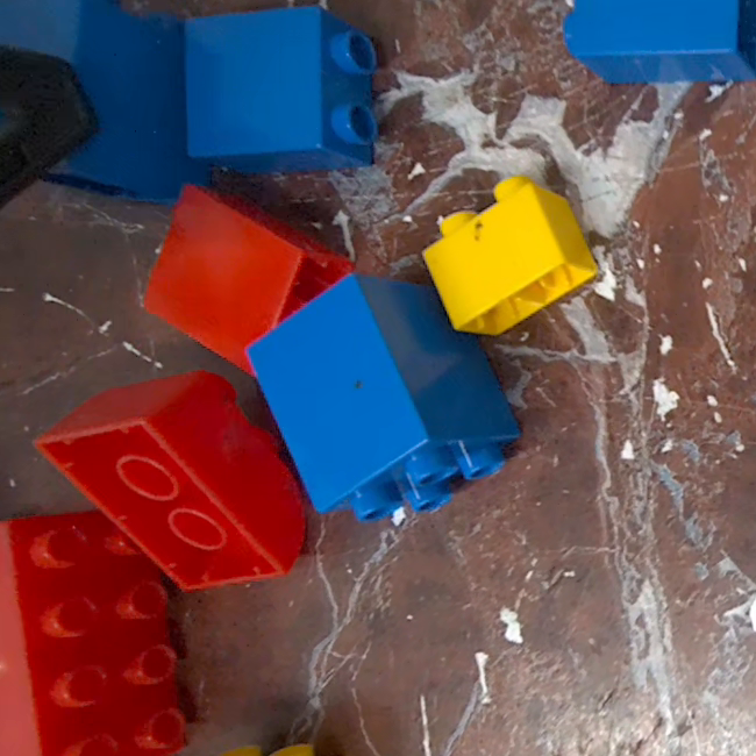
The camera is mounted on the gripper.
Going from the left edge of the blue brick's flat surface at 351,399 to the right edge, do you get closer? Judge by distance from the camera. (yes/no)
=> Yes.
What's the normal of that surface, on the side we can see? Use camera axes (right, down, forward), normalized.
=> (-0.69, -0.01, -0.72)
